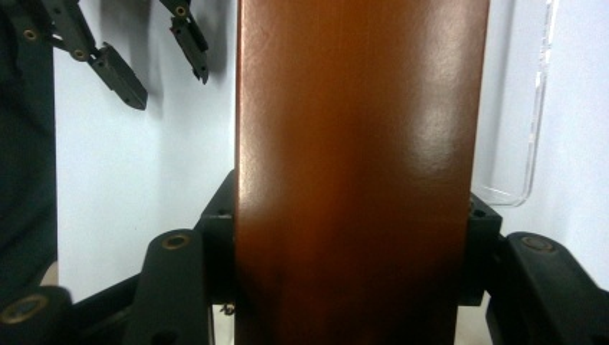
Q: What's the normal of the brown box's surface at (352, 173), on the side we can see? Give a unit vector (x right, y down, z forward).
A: (-0.02, 0.15, -0.99)
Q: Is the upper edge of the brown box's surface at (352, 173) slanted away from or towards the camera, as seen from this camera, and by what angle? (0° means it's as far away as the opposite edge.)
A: towards by 9 degrees
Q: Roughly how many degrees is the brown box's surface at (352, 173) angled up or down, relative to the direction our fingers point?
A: up by 9 degrees
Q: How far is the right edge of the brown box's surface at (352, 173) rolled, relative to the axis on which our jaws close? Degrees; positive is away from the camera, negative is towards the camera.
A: -2
